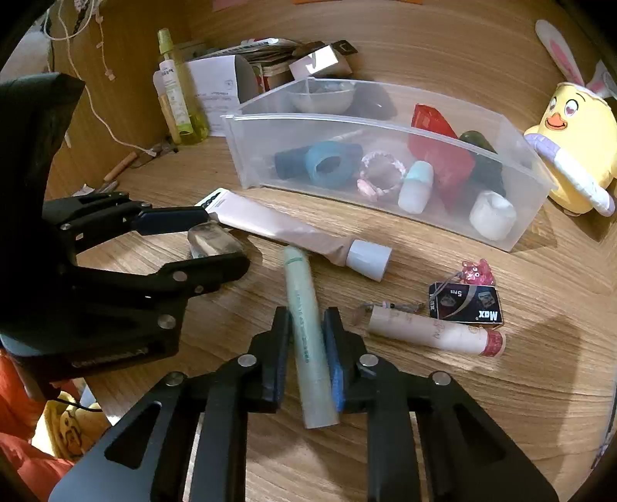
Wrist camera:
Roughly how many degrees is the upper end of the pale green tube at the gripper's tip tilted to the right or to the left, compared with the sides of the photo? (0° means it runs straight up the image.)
To the left by 9°
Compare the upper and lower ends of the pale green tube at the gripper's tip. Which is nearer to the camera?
The lower end
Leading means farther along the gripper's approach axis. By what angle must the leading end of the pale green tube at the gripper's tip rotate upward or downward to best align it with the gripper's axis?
Turn it downward by 35°
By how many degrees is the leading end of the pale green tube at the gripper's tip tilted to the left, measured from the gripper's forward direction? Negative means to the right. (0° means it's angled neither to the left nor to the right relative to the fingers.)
9
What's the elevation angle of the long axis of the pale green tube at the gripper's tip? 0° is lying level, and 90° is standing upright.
1°
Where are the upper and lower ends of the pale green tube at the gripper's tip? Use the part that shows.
<294, 245> and <321, 427>
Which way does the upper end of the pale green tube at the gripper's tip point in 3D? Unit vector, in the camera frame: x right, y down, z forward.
x=-0.14, y=-0.74, z=0.66
